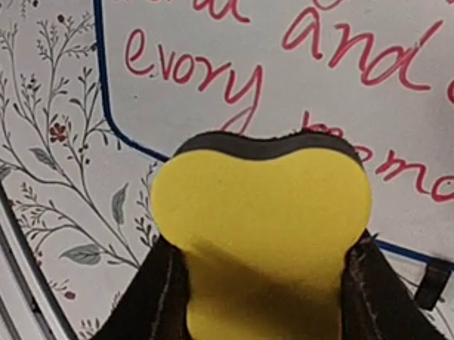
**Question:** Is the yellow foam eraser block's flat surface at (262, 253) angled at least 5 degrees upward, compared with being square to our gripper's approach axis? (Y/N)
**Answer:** Y

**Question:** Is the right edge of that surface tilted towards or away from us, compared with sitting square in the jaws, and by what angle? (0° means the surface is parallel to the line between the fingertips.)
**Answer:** Towards by 3 degrees.

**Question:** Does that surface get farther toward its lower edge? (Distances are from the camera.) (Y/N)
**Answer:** Y

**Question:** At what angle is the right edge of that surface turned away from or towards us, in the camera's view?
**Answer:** Towards by 3 degrees.

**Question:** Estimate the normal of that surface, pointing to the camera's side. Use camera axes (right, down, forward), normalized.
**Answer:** [-0.11, 0.45, -0.89]

